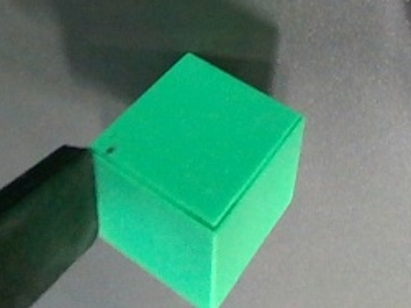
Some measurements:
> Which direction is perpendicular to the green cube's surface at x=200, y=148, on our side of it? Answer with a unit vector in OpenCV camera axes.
(0.04, -0.52, -0.86)
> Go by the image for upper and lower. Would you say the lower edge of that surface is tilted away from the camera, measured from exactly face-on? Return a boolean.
False
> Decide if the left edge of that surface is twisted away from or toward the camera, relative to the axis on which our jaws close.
Toward
